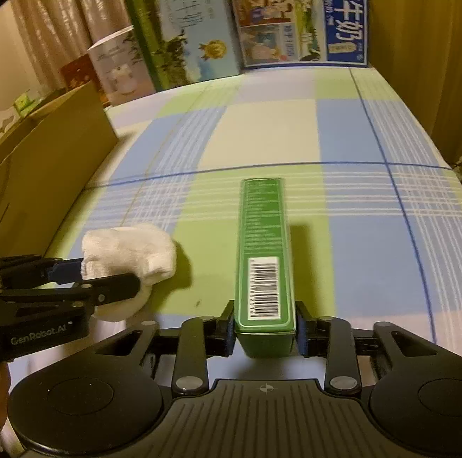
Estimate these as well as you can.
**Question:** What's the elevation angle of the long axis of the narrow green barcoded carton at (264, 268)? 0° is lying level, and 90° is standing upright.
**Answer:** 2°.

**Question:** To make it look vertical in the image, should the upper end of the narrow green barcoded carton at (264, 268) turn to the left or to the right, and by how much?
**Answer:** Turn it 1° to the left.

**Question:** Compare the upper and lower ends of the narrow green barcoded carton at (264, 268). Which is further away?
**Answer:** The upper end.

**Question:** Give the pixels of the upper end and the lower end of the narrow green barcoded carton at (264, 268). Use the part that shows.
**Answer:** (265, 178) and (263, 357)

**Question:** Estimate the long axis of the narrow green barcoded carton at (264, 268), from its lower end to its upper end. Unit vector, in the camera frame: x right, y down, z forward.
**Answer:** x=0.09, y=-0.77, z=0.63

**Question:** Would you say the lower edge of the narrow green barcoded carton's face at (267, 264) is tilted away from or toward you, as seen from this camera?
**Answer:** Toward me.

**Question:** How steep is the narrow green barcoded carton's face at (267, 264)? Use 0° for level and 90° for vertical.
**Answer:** 5°.

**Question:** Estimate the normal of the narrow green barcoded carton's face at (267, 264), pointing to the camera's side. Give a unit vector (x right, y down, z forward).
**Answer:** x=-0.16, y=-0.64, z=-0.75

